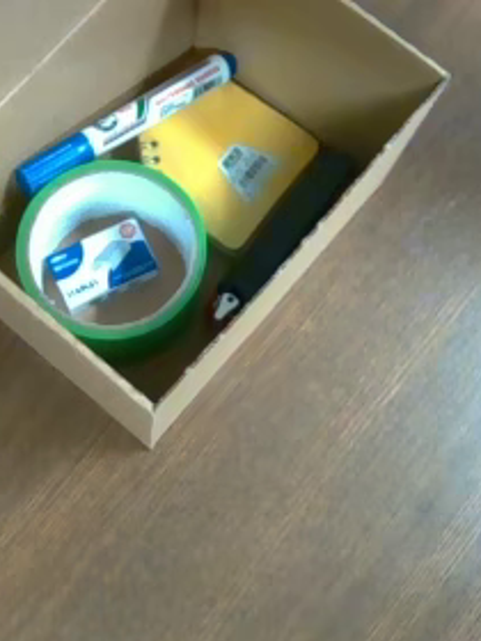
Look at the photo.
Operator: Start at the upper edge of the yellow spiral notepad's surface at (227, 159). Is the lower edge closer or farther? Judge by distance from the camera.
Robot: closer
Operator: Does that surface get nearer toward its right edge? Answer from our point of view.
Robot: no
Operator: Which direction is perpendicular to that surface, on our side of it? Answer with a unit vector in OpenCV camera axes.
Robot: x=0.16, y=-0.30, z=-0.94
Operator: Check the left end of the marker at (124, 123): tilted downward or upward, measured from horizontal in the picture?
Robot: down
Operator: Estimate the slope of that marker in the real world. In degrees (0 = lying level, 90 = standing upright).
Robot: 14°
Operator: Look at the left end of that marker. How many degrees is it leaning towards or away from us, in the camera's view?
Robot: 30° towards
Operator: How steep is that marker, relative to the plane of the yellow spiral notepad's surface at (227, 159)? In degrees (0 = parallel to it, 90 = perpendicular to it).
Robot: 12°
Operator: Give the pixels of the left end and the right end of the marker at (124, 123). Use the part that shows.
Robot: (17, 183) and (236, 61)
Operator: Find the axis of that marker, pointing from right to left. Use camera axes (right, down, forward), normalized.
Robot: x=-0.71, y=0.51, z=-0.49
